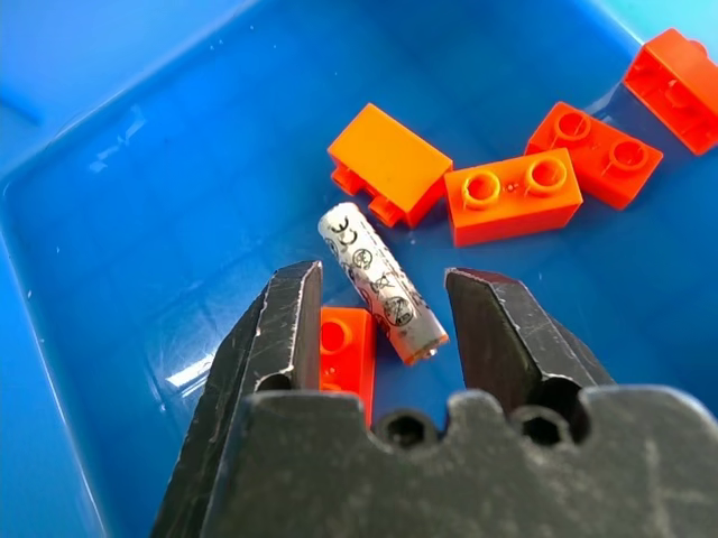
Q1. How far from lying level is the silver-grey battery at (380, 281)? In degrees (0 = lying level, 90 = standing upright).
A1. 1°

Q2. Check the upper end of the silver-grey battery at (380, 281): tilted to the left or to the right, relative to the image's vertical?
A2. Left

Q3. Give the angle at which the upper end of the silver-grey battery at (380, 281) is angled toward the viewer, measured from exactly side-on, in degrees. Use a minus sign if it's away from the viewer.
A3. -16

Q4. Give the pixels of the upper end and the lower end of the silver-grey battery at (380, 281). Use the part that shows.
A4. (332, 208) and (429, 357)

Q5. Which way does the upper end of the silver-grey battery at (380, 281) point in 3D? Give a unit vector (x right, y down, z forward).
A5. [-0.51, -0.80, 0.32]

